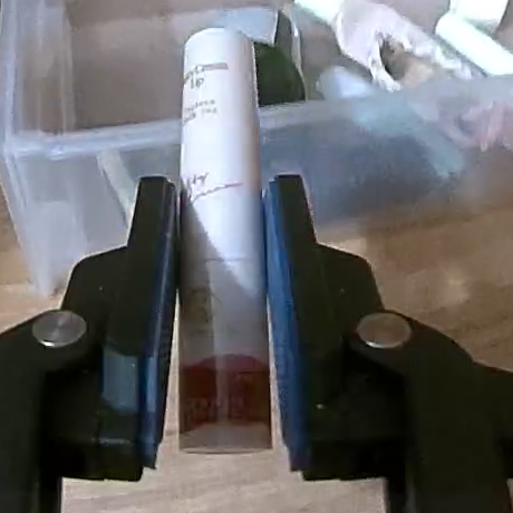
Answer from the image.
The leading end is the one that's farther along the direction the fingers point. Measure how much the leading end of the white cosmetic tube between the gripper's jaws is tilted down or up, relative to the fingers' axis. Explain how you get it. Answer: Ends: upper [219, 28]; lower [227, 452]
Axis, lower to upper (right, down, forward): [-0.04, -0.93, 0.36]
Fingers: [-0.06, -0.57, 0.82]
Result: up by 34°
